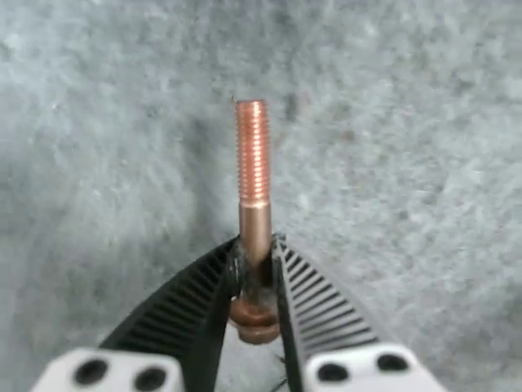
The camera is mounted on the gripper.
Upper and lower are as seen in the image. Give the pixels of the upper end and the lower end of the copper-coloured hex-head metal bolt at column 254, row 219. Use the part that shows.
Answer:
column 254, row 100 and column 254, row 343
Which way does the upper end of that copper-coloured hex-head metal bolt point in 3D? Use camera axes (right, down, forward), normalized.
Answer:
(0.01, -0.97, -0.24)
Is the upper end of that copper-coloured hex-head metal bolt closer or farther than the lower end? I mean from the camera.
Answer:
Closer
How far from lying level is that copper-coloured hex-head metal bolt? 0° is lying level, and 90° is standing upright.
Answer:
9°
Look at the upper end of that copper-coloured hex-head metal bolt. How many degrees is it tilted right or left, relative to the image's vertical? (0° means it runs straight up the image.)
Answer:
0°
